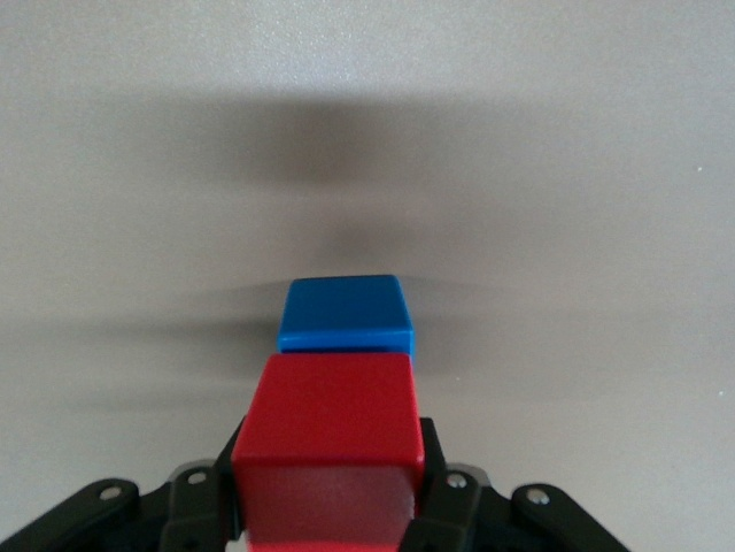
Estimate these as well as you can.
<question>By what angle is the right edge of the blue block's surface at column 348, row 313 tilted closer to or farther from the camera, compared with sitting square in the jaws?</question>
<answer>0°.</answer>
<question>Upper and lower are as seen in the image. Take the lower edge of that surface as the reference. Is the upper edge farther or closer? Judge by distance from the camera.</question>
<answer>Farther.</answer>
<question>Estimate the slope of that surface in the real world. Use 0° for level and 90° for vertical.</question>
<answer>88°.</answer>
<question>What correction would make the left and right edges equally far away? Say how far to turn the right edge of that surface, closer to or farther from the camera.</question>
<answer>Turn it 4° farther from the camera.</answer>
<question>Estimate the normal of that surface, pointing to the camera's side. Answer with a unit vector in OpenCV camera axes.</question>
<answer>[-0.02, -0.91, -0.42]</answer>
